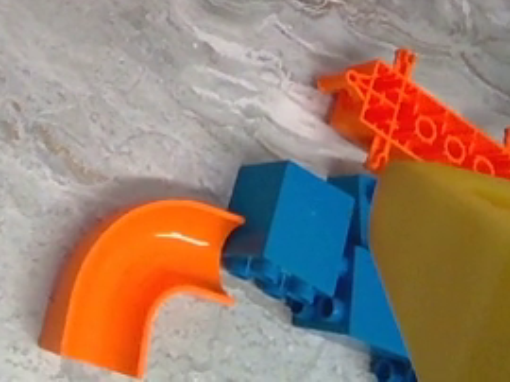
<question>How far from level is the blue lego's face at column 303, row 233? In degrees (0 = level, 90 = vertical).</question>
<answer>4°</answer>
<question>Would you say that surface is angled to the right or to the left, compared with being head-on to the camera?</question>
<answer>To the right</answer>
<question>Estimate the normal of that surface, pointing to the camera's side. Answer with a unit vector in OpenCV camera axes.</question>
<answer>(0.54, -0.08, -0.84)</answer>
